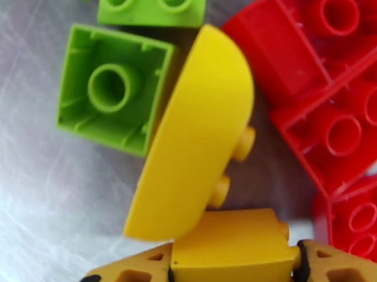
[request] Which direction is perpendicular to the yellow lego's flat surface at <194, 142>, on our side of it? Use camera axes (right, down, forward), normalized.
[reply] [-0.07, 0.33, -0.94]
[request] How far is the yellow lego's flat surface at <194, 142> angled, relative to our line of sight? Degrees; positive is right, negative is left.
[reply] -3
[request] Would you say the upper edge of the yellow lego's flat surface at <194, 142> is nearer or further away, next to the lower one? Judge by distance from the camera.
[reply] Nearer.
